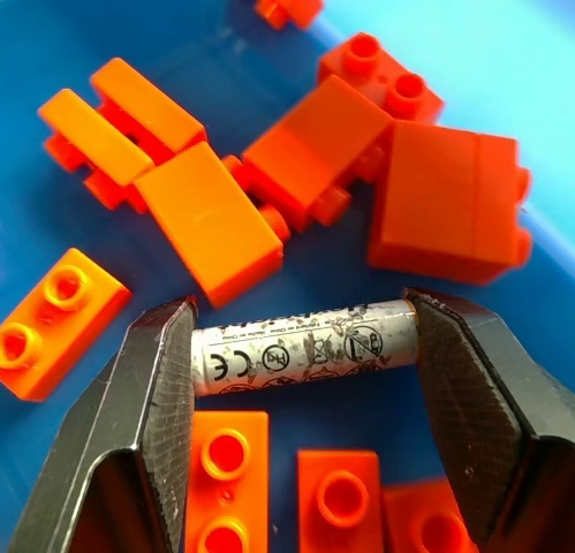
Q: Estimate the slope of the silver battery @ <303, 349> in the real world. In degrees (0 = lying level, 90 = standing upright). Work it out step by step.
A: Ends: right <418, 331>; left <192, 366>
Axis, left to right (right, down, forward): (0.99, -0.15, 0.08)
Up: (0.00, -0.34, -0.94)
Result: 1°
